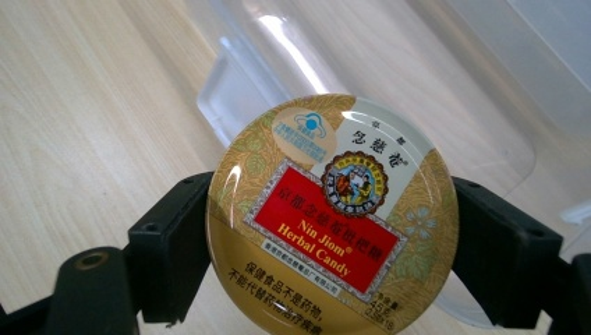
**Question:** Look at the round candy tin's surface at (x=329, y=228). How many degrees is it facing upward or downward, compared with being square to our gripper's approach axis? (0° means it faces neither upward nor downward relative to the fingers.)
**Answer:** 19 degrees up.

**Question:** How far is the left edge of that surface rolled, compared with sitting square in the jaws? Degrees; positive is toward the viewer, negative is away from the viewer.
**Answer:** -2

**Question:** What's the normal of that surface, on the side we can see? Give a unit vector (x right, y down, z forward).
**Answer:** [-0.03, -0.03, -1.00]

